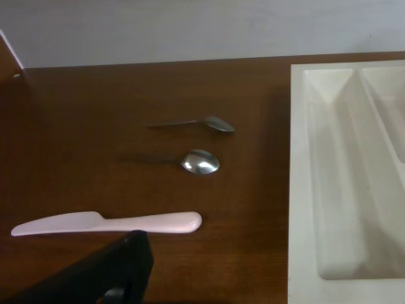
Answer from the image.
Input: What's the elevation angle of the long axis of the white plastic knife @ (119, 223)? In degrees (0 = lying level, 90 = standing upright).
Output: 0 degrees
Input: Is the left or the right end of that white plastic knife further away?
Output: left
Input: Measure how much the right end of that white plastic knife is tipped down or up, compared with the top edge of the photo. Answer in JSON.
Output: {"direction": "none", "degrees": 0}
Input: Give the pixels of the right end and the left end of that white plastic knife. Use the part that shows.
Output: (201, 224) and (13, 223)
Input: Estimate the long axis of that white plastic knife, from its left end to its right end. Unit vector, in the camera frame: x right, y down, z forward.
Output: x=0.93, y=-0.01, z=-0.36
